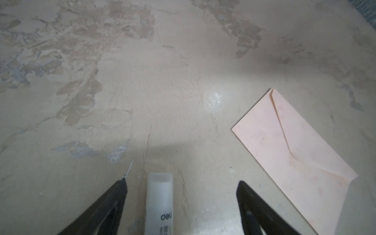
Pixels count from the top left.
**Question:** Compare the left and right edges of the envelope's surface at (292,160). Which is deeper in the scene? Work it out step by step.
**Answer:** Normal (right, down, forward): [0.24, -0.35, -0.91]
Result: right

